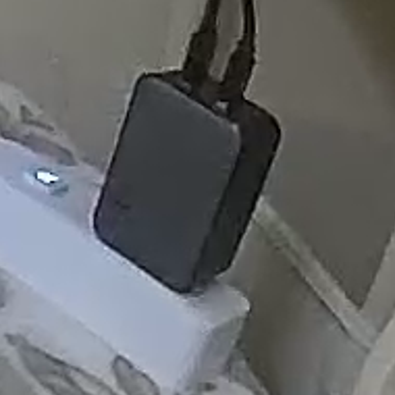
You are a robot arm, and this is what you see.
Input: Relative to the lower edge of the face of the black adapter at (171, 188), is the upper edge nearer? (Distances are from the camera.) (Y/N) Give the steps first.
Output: Normal (right, down, forward): (-0.34, 0.21, -0.92)
Result: Y
